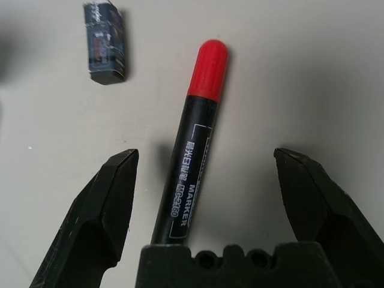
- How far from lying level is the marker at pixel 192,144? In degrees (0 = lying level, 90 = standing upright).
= 2°
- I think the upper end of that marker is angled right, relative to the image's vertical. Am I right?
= yes
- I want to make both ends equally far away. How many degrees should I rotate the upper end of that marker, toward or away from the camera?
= 0°
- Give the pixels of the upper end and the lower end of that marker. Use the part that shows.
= 217,40 and 167,247
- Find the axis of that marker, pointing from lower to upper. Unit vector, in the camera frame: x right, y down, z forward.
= [0.24, -0.97, 0.00]
